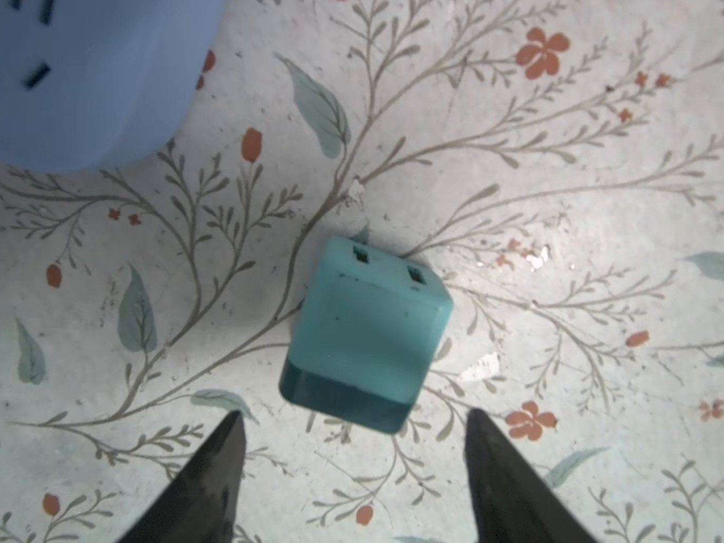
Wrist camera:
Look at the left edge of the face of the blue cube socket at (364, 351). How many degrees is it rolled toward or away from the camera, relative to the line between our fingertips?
toward the camera by 3°
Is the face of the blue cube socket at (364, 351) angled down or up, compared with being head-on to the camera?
down
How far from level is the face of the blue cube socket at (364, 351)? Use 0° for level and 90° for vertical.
4°
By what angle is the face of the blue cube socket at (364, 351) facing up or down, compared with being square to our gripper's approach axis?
up by 11°
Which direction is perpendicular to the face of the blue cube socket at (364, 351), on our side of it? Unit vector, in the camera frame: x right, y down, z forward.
[0.09, 0.37, -0.92]
